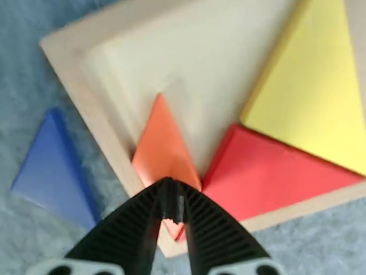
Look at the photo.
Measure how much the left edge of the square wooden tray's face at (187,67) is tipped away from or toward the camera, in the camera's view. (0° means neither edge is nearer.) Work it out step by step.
Normal (right, down, forward): x=-0.01, y=0.37, z=-0.93
Result: 0 degrees

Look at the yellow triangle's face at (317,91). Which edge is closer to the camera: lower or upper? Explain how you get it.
Normal (right, down, forward): x=0.00, y=0.35, z=-0.94
Result: the upper edge

